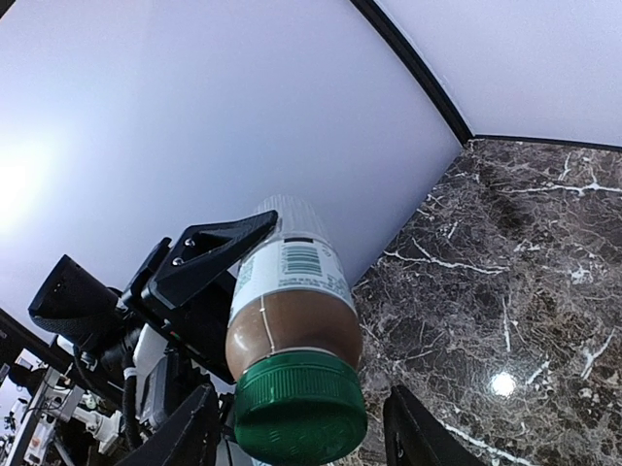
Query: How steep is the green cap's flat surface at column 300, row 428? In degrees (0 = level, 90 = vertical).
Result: 75°.
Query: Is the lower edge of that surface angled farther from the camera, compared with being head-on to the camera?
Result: Yes.
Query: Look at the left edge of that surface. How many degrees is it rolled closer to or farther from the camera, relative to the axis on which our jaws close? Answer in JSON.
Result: {"direction": "none", "degrees": 0}
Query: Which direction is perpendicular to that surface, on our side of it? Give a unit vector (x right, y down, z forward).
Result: (0.02, 0.24, -0.97)
